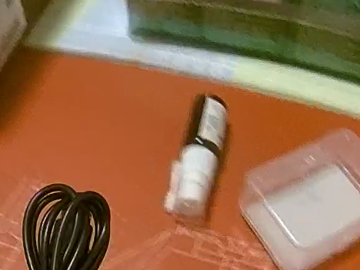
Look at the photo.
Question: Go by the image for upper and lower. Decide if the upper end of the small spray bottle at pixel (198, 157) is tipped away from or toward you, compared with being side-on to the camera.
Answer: Away from me

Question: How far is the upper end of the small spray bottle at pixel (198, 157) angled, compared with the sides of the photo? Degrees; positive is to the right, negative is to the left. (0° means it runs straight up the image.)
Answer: 17

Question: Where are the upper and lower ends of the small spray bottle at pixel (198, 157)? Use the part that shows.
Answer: (216, 96) and (179, 217)

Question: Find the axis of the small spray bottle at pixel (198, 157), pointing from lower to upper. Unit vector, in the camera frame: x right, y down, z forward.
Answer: x=0.27, y=-0.77, z=0.58

